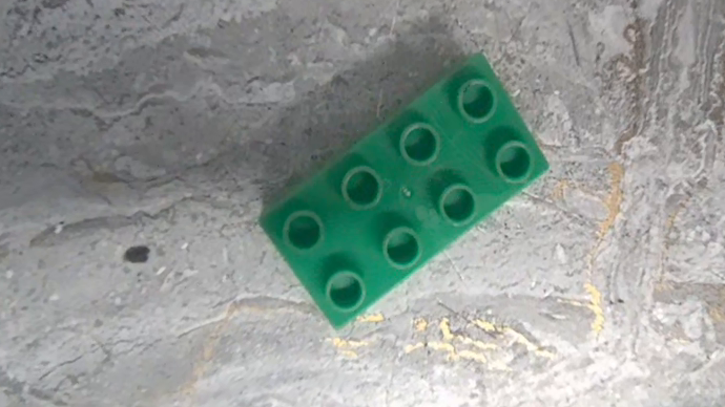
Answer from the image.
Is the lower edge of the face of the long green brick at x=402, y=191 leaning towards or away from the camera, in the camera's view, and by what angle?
away from the camera by 8°
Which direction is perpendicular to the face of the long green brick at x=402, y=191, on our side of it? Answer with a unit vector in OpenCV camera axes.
[0.06, 0.15, -0.99]
